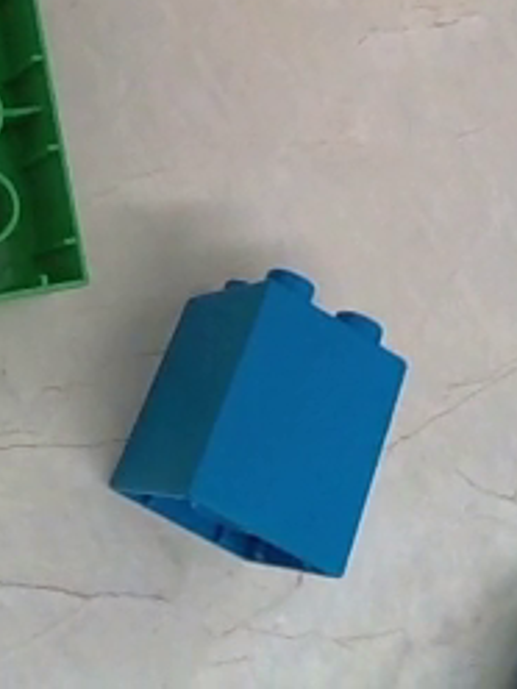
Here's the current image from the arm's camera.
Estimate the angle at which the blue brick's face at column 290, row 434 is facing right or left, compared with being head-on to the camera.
30° right
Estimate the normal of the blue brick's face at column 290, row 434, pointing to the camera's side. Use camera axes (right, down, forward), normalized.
(0.48, -0.06, -0.87)
